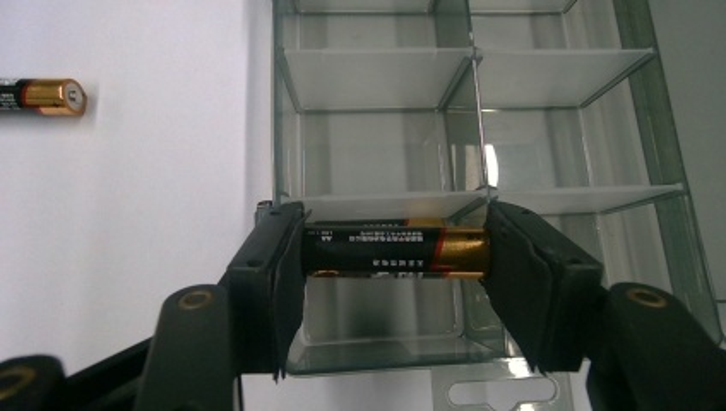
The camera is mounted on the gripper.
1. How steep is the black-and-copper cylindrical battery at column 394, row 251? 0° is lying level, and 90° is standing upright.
3°
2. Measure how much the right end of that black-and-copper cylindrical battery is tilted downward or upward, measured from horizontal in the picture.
2° down
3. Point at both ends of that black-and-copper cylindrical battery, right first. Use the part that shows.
column 488, row 254 and column 303, row 249
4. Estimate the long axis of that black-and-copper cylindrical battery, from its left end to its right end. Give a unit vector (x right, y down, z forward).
(1.00, 0.03, -0.01)
